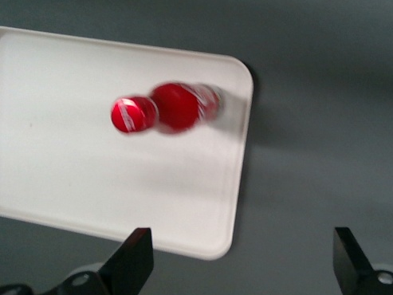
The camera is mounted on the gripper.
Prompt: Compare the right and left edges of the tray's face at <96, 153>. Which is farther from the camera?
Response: the left edge

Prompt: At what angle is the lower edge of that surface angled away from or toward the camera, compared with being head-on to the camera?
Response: away from the camera by 12 degrees

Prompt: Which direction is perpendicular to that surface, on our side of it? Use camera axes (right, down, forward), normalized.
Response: x=-0.30, y=0.16, z=-0.94

